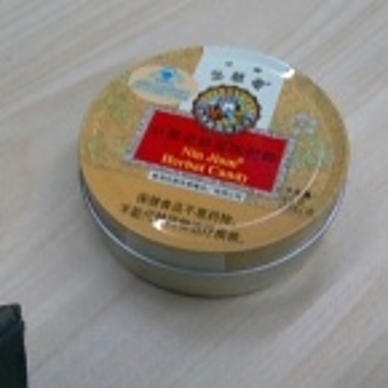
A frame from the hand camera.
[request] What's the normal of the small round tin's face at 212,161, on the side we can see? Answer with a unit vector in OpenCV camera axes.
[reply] (0.00, -0.61, -0.79)
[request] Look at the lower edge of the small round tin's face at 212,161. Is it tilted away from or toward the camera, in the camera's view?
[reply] toward
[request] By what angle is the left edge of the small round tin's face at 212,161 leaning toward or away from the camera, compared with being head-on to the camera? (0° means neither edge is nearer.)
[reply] 2 deg toward
